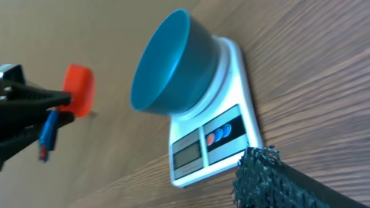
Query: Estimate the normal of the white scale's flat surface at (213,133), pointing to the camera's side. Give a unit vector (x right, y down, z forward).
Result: [-0.79, -0.29, -0.54]
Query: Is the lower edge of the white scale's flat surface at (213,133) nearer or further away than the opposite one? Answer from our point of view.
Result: nearer
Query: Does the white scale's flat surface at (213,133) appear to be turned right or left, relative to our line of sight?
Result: left
